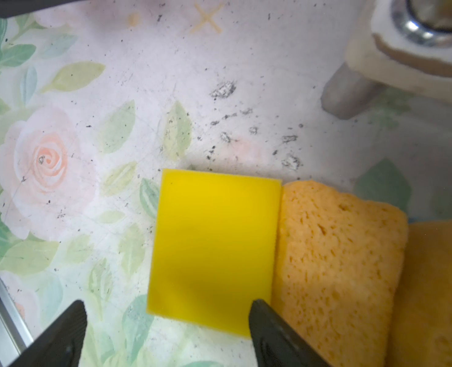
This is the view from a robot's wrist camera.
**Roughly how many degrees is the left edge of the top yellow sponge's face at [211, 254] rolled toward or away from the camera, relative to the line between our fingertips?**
14° away

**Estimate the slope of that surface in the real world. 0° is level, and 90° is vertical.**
1°

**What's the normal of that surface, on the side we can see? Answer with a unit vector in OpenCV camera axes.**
x=0.04, y=-0.13, z=-0.99

